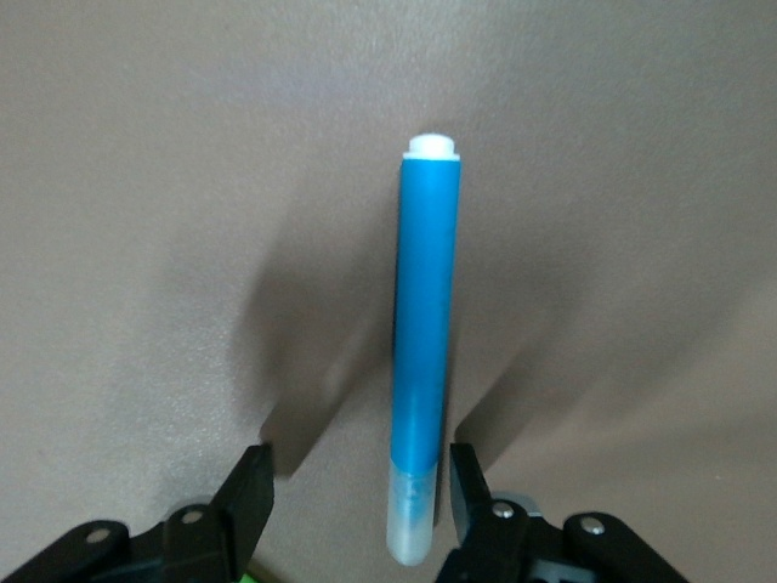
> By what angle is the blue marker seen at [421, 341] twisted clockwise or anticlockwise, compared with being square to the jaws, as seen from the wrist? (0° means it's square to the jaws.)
Clockwise by 3°
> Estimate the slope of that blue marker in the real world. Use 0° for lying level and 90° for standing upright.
3°
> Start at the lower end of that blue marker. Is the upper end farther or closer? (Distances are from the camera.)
Closer
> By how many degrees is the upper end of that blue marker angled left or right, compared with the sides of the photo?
Right by 3°
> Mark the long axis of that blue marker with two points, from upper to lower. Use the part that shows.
[433, 134] and [407, 565]
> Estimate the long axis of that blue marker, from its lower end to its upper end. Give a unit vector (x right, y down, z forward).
x=0.04, y=-0.96, z=-0.29
